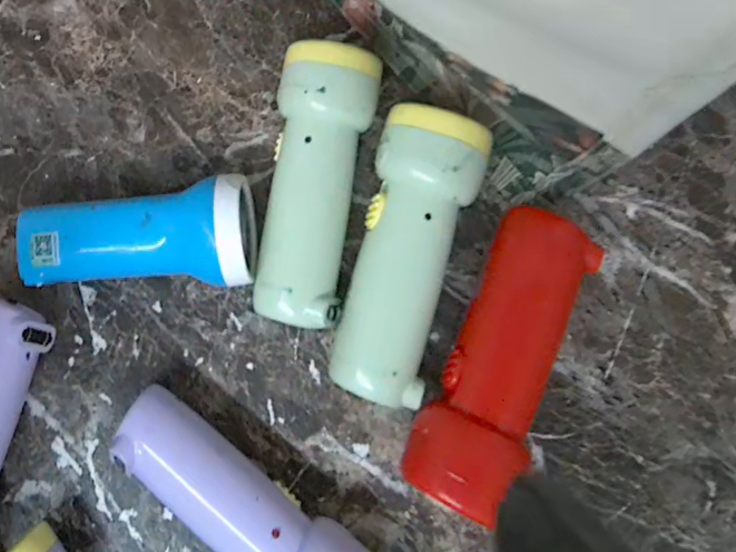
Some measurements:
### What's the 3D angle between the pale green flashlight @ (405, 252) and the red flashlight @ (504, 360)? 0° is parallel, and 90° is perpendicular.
11°

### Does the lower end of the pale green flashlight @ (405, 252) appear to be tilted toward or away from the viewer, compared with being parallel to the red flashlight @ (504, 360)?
away from the viewer

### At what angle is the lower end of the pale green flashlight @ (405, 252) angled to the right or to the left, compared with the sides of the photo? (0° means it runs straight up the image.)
16° to the left

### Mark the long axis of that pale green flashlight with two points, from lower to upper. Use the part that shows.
(364, 398) and (446, 111)

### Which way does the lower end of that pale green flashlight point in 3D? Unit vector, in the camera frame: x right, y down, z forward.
x=-0.32, y=0.95, z=0.02

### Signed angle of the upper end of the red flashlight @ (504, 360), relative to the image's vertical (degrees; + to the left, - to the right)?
-19

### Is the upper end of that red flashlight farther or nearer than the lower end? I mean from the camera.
farther

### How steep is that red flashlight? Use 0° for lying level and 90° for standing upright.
5°

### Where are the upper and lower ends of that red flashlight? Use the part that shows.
(555, 215) and (451, 510)

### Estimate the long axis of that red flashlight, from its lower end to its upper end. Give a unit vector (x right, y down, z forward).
x=0.40, y=-0.90, z=0.16

